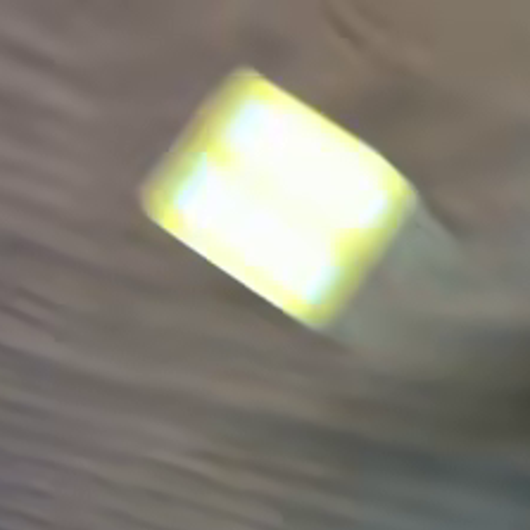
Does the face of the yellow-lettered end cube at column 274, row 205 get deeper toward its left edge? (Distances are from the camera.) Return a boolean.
true
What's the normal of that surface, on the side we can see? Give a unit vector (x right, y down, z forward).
[-0.45, -0.26, -0.86]
